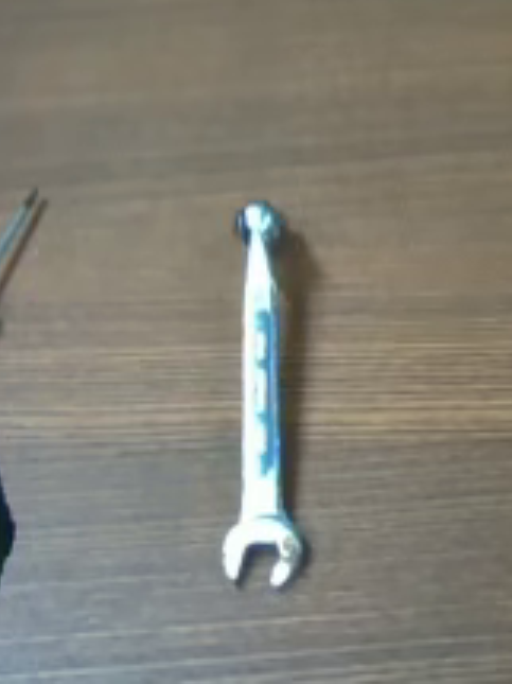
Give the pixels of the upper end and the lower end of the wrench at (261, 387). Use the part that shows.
(260, 201) and (262, 589)

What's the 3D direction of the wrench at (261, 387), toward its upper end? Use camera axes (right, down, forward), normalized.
(-0.02, -0.82, 0.57)

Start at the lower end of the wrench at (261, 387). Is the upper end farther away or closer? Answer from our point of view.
farther away

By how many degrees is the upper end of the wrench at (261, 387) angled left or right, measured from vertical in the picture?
0°

